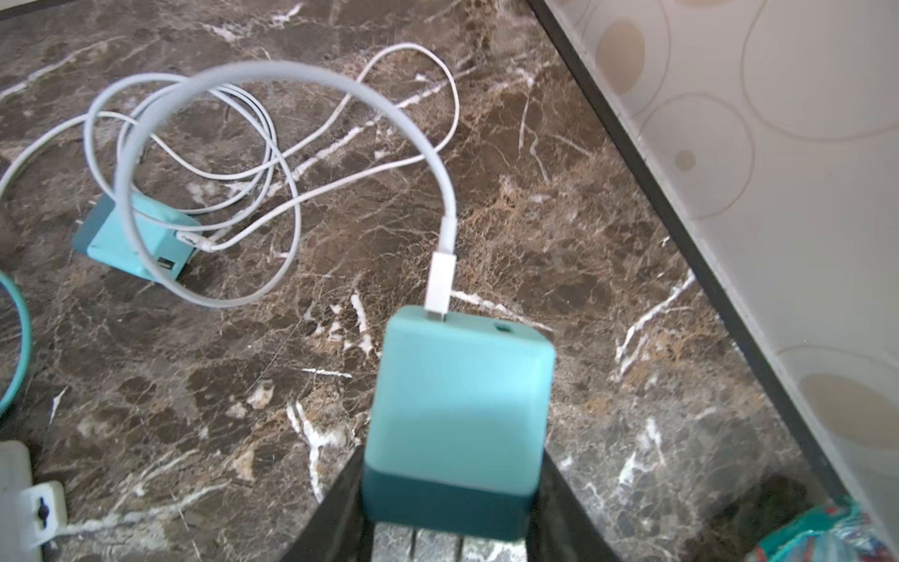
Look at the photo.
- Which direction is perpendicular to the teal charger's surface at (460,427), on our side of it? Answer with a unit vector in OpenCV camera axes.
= (-0.01, 0.02, -1.00)
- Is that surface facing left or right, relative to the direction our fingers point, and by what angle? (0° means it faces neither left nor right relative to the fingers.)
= Left by 2°
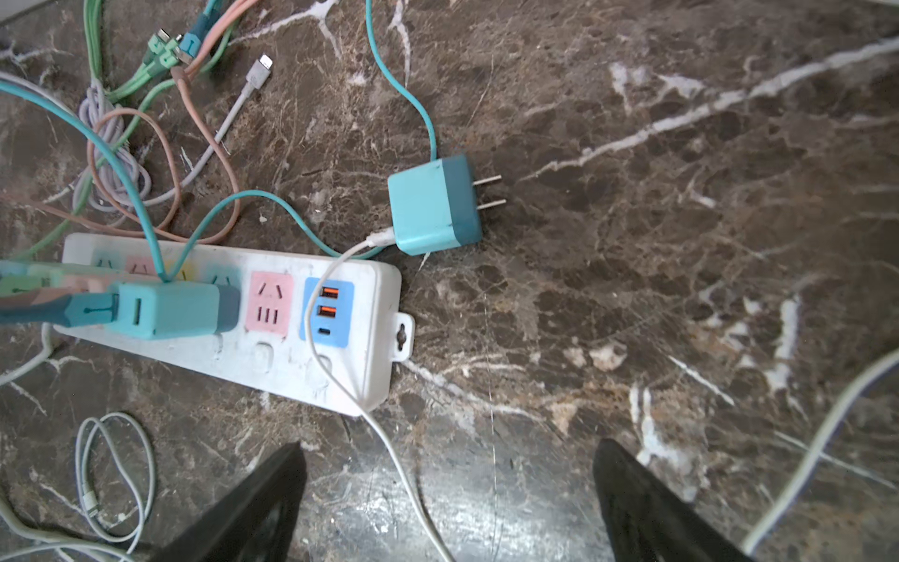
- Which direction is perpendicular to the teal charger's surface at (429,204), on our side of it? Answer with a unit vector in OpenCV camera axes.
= (-0.27, -0.05, -0.96)
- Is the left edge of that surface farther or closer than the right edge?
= Farther
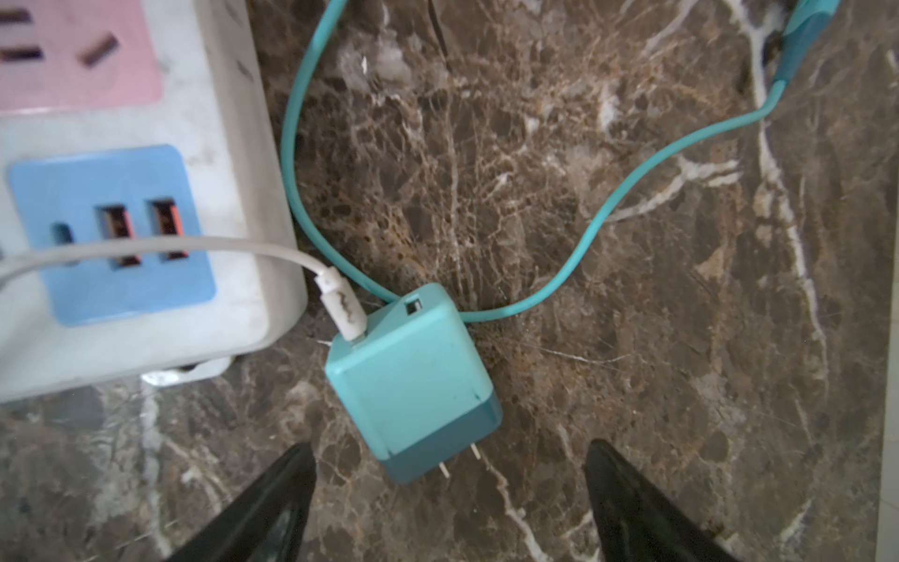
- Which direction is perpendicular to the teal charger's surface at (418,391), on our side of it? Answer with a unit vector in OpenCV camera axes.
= (0.21, 0.22, -0.95)
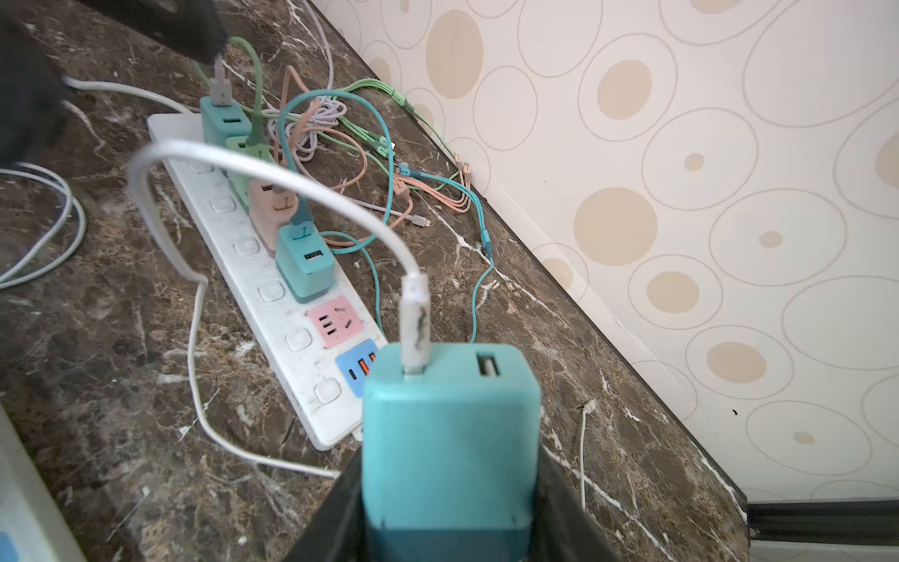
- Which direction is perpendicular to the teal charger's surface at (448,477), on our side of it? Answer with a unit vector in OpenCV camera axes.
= (0.04, 0.19, -0.98)
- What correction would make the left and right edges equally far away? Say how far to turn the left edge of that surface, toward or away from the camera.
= Turn it away from the camera by 3°
